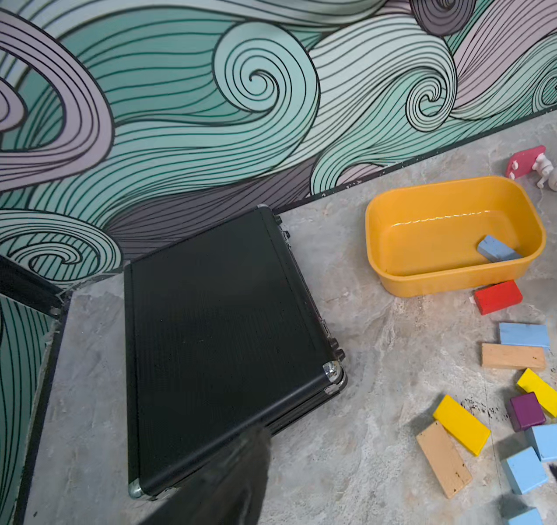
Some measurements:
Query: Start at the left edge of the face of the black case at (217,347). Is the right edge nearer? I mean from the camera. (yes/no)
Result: yes
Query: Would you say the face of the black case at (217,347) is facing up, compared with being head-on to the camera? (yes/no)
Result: yes
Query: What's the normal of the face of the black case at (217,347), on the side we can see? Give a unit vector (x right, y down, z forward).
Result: [-0.38, -0.59, -0.71]
